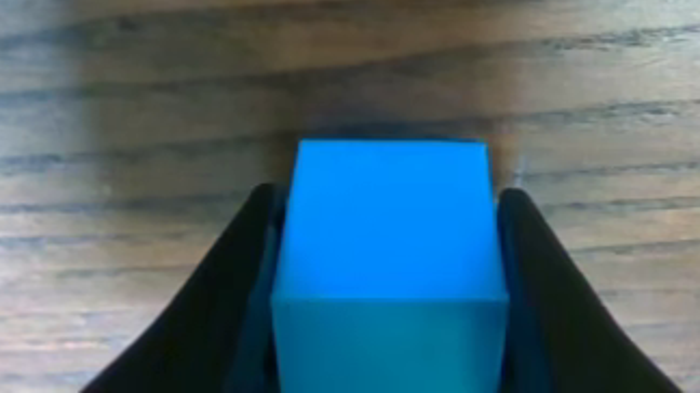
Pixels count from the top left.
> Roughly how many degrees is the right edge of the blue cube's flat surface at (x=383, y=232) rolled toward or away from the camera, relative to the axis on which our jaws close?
toward the camera by 1 deg
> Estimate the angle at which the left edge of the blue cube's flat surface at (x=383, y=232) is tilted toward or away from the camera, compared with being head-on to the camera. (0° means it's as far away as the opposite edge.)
0 deg
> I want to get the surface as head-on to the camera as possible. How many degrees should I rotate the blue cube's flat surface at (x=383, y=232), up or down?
turn it down by 42 deg
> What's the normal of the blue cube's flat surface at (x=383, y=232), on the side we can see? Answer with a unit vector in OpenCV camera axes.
[-0.03, -0.71, -0.71]
